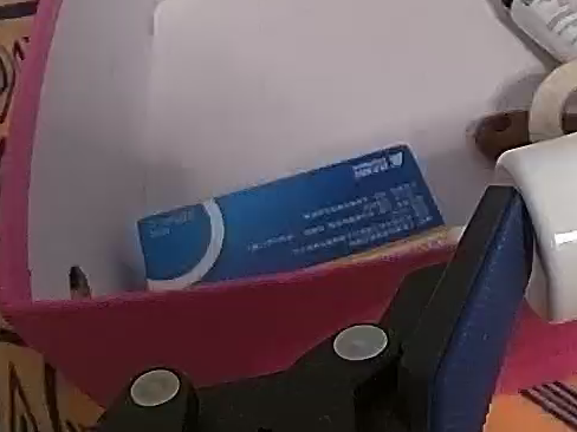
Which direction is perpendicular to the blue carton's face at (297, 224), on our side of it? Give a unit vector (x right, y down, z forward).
[-0.15, -0.53, -0.84]

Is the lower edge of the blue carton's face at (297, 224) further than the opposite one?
Nope

